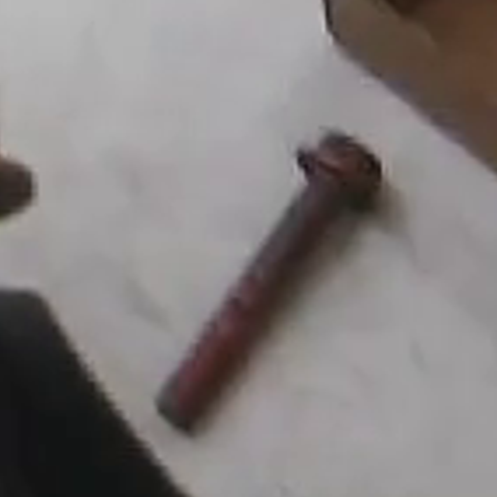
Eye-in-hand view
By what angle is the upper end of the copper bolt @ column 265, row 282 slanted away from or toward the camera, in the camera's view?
Away by 14 degrees
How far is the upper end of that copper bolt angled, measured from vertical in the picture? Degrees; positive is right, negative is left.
34
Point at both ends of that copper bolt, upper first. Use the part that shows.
column 360, row 143 and column 170, row 423
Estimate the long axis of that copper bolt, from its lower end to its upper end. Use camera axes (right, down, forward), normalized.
[0.55, -0.80, 0.25]
